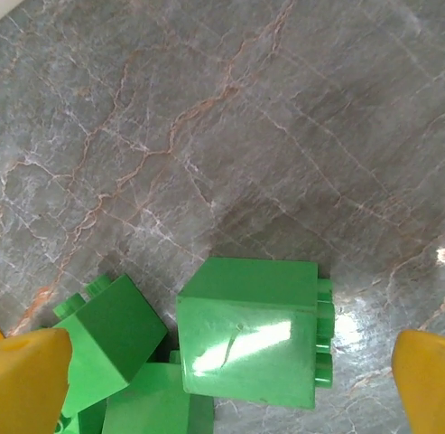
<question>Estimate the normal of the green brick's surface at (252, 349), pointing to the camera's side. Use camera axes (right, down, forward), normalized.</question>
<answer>[-0.28, 0.23, -0.93]</answer>
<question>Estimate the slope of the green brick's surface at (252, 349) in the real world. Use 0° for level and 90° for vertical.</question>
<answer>2°</answer>
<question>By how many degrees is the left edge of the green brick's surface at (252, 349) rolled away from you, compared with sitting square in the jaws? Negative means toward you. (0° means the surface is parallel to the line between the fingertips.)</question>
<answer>14</answer>
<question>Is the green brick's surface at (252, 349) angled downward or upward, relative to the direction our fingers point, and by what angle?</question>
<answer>upward by 13°</answer>
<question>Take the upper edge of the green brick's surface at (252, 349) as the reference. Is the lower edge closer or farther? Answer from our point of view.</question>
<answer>farther</answer>
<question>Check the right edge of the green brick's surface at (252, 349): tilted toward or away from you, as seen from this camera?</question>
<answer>toward me</answer>
